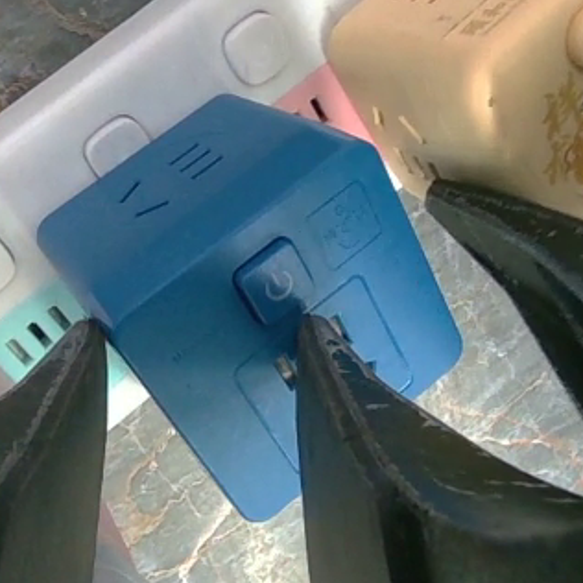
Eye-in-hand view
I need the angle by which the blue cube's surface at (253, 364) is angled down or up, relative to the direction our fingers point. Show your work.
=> Normal (right, down, forward): x=0.47, y=0.34, z=-0.82
Fingers: x=-0.07, y=-0.81, z=0.58
Result: up by 33 degrees
